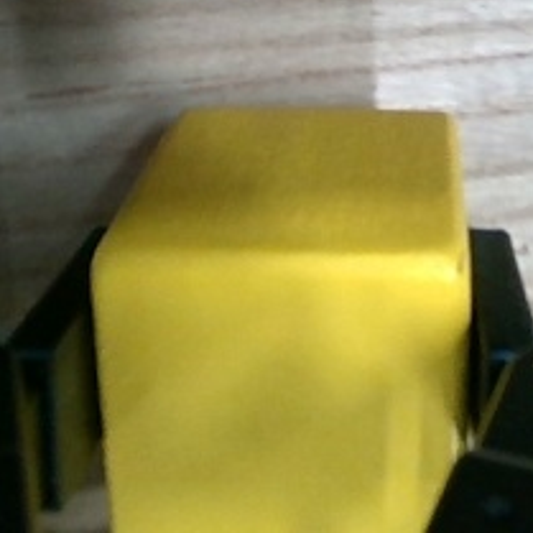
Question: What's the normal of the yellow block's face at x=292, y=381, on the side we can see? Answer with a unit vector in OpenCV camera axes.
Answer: (-0.12, 0.50, -0.86)

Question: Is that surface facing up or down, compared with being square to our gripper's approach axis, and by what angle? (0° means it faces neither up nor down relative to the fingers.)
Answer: 5 degrees down.

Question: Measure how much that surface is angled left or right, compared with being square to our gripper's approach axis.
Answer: 2 degrees left.

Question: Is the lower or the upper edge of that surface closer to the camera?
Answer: Upper.

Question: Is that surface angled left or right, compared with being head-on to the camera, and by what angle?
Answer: 7 degrees left.

